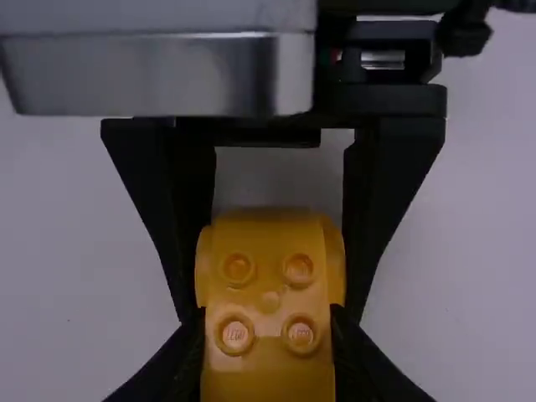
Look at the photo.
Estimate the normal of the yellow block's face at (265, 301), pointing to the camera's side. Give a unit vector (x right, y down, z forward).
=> (-0.01, -0.43, -0.90)
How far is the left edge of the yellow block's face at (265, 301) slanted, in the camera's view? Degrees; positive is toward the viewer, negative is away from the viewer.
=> -1
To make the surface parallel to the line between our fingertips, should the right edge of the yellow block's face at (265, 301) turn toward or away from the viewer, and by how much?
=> Turn it toward the viewer by 1 degree
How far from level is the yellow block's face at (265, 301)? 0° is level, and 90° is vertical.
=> 5 degrees
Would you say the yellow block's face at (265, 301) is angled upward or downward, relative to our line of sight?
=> Up
